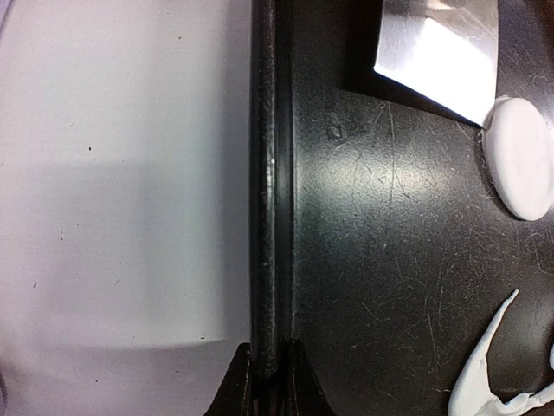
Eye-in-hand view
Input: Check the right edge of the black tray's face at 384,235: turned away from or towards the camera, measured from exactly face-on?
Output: away
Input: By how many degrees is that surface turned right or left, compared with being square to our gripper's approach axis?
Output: right by 6 deg
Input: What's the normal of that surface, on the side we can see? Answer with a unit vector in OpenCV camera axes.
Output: (0.13, 0.05, -0.99)
